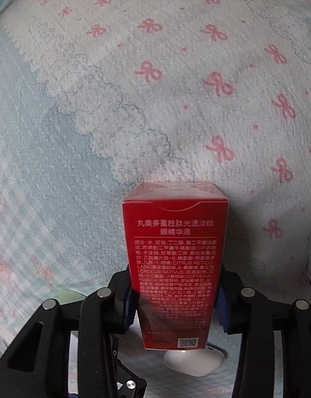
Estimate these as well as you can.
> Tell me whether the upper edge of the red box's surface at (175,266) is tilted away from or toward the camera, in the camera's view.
toward the camera
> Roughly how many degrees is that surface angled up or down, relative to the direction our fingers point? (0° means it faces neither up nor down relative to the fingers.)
down by 3 degrees
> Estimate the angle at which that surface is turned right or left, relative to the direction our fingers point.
left by 1 degree
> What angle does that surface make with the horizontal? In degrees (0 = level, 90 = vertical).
4 degrees
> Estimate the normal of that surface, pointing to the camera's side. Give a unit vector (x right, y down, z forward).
(-0.12, 0.26, -0.96)
